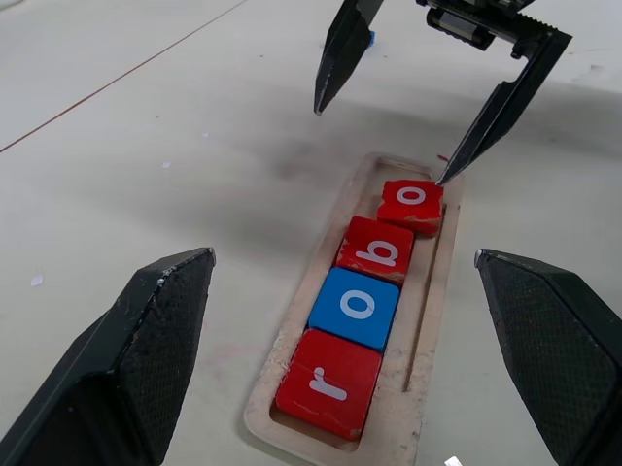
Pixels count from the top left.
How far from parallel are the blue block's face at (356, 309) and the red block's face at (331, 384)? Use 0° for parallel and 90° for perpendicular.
1°

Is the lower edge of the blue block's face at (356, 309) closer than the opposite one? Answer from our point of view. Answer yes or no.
yes

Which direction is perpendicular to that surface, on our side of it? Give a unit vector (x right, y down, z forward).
x=-0.01, y=-0.65, z=-0.76

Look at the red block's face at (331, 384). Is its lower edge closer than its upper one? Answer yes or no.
yes

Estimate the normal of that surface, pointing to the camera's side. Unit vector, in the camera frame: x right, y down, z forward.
x=0.00, y=-0.65, z=-0.76

